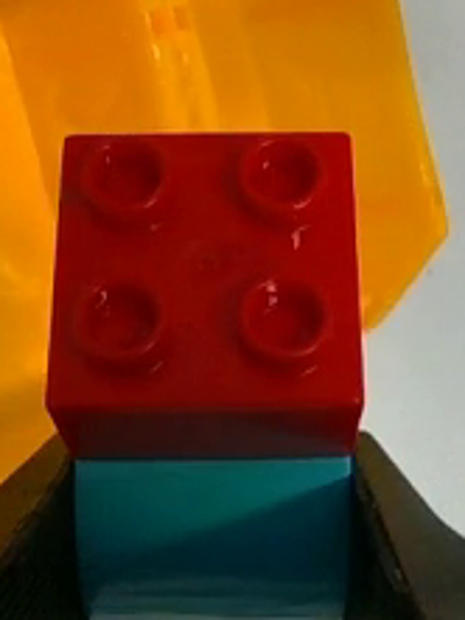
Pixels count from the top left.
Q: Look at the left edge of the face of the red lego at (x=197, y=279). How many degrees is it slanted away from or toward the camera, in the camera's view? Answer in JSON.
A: {"direction": "away", "degrees": 3}
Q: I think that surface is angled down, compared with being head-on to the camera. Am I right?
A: no
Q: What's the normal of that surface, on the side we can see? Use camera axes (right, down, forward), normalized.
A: (-0.02, -0.36, -0.93)
